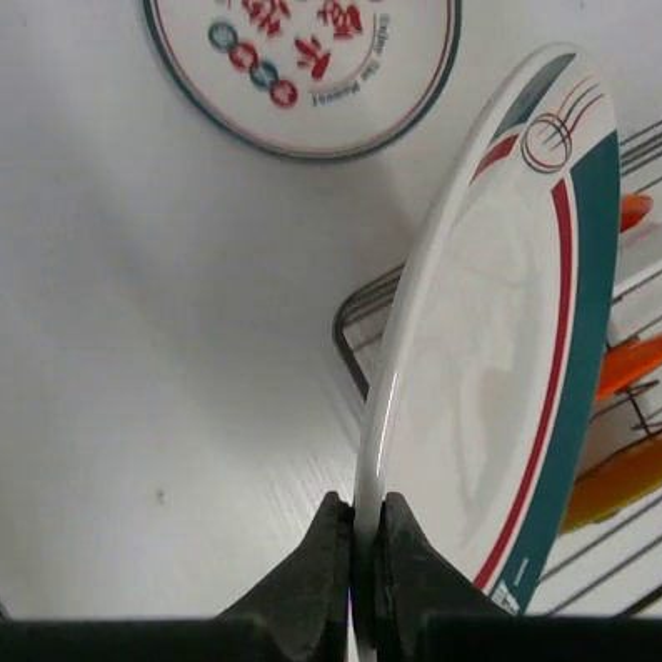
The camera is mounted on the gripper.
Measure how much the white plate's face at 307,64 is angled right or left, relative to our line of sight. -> 9° right
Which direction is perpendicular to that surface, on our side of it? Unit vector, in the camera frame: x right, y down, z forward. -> x=0.17, y=-0.06, z=-0.98
